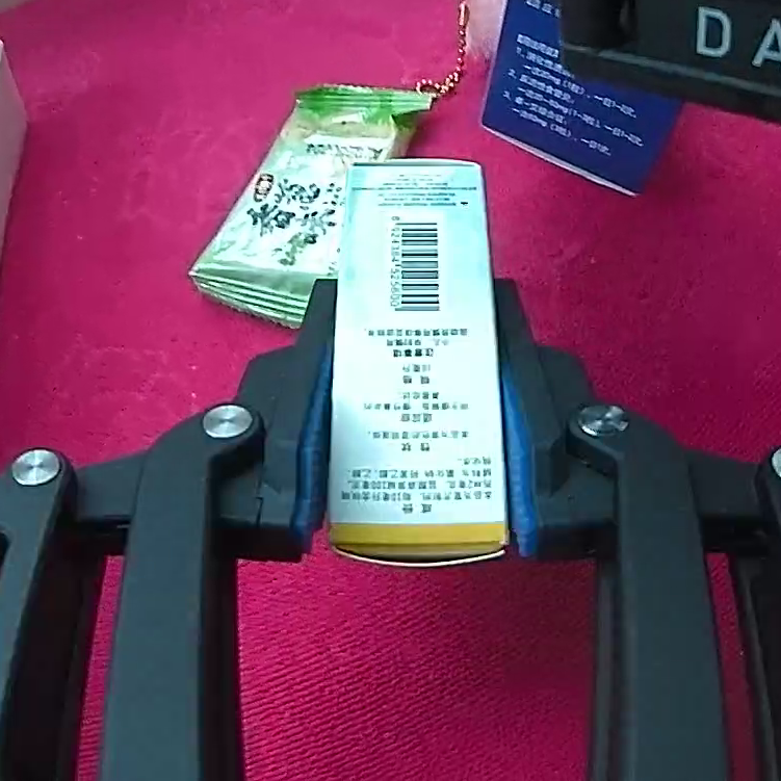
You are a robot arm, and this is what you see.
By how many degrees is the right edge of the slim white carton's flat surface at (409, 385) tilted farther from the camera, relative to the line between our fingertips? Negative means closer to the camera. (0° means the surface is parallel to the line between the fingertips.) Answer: 0
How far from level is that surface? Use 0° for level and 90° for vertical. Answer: 9°
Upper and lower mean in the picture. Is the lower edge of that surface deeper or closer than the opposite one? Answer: closer
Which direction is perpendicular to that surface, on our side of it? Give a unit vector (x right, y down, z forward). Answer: (-0.02, -0.33, -0.94)
